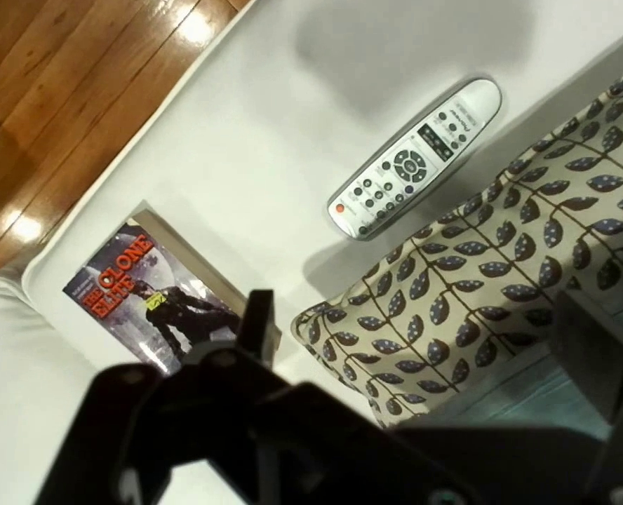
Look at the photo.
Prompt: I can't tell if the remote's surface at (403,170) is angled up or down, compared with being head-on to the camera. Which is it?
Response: down

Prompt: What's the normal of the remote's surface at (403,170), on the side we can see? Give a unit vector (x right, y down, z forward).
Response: [-0.11, 0.30, -0.95]

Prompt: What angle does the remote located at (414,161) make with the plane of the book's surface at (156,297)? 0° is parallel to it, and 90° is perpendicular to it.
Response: 0°

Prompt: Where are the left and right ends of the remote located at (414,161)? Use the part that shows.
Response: (342,231) and (494,83)

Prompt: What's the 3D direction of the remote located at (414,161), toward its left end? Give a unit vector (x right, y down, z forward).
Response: [-0.68, 0.67, 0.29]

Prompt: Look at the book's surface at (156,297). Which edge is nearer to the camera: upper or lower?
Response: the upper edge

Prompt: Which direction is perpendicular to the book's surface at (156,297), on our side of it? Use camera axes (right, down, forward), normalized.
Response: [-0.06, 0.34, -0.94]

